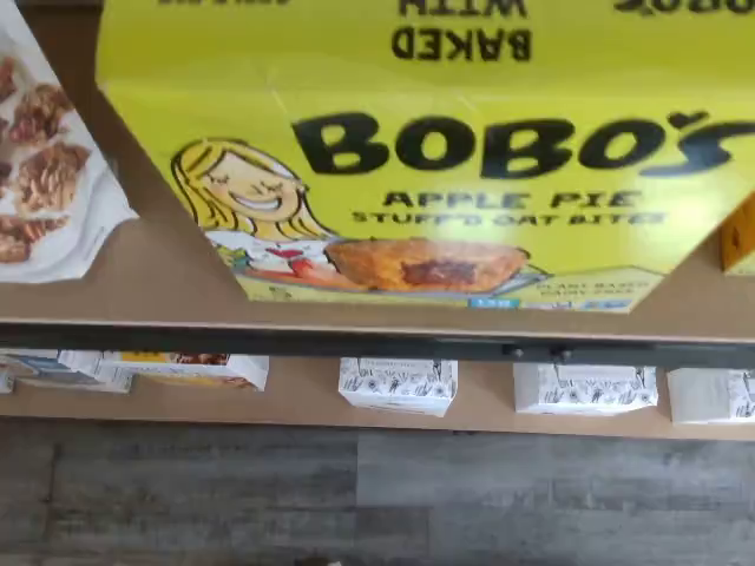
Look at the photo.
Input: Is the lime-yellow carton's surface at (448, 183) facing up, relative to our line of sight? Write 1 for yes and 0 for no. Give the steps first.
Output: Normal (right, down, forward): [-0.05, 0.94, -0.34]
Result: 0
